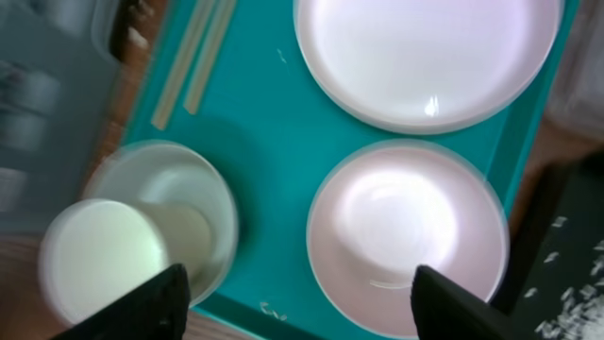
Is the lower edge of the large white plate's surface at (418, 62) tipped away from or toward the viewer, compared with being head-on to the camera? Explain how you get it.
Normal (right, down, forward): x=-0.15, y=-0.10, z=-0.98
Result: toward
